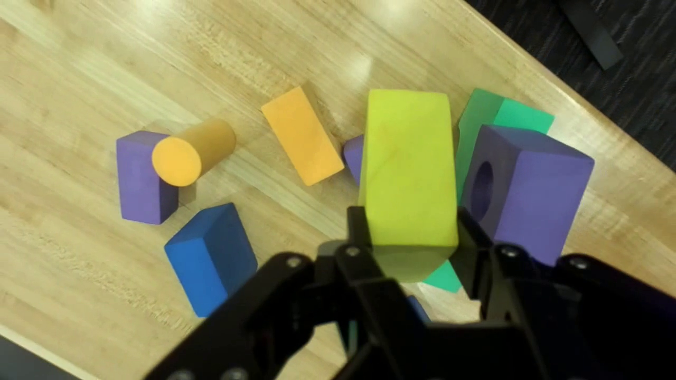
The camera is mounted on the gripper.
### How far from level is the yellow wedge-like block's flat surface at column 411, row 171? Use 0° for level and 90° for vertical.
44 degrees

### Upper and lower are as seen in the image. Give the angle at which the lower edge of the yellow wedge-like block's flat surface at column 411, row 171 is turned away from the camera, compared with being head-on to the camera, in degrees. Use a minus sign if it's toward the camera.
-26

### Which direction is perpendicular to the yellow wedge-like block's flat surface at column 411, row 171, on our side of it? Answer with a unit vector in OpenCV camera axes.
x=0.01, y=-0.39, z=-0.92

